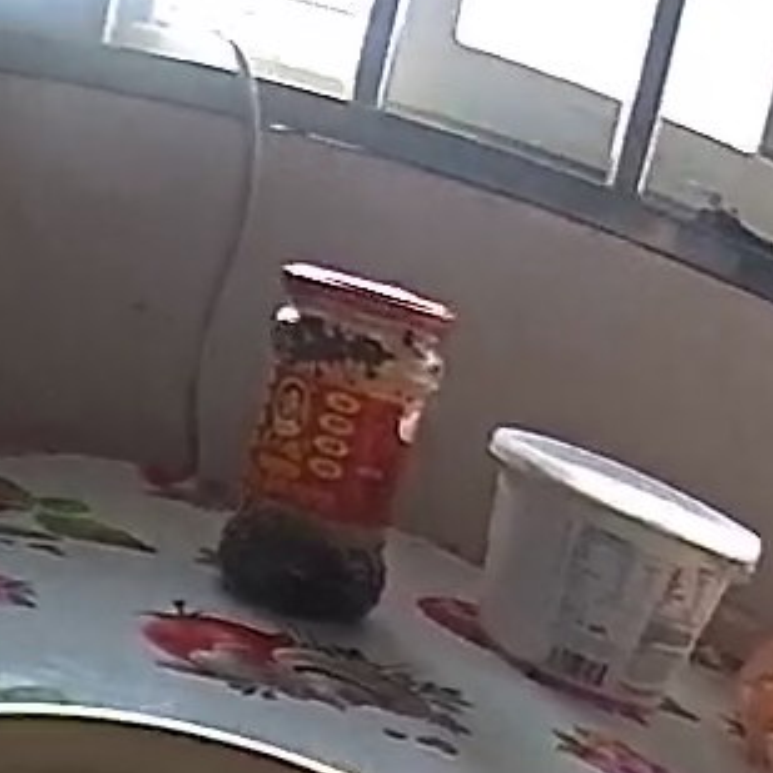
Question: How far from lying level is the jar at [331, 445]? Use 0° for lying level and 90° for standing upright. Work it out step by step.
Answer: Ends: upper [366, 278]; lower [293, 613]
Axis, lower to upper (right, down, forward): (0.25, -0.96, -0.10)
Up: (0.27, -0.96, -0.12)
Result: 88°.

